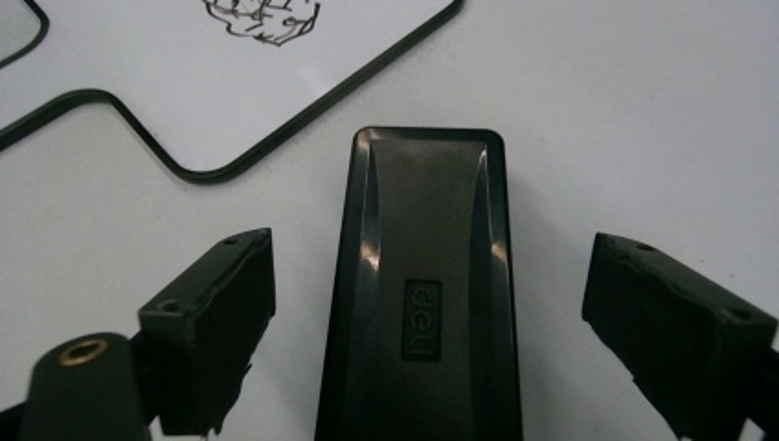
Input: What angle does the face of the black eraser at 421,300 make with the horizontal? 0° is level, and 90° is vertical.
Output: 1 deg
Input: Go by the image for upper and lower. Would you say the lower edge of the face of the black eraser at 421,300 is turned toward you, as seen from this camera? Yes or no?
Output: yes
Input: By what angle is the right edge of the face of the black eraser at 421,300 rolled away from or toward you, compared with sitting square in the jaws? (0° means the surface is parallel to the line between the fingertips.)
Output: 3 deg toward
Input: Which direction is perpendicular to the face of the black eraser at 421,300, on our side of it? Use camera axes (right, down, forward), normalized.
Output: (-0.04, -0.42, -0.91)
